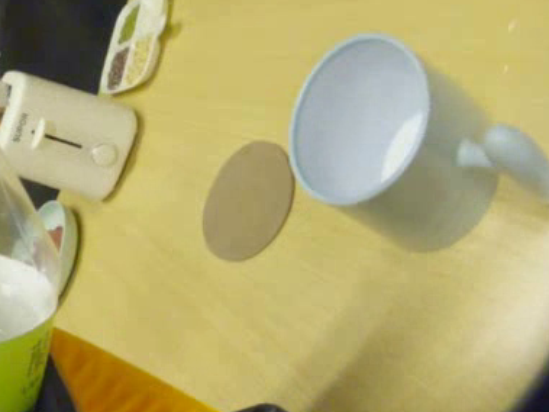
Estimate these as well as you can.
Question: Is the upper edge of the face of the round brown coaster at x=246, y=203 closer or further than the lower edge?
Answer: Further.

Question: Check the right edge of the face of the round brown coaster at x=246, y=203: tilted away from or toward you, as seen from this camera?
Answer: Toward.

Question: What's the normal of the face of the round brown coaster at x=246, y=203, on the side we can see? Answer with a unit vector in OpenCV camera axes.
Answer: (-0.70, -0.29, -0.66)

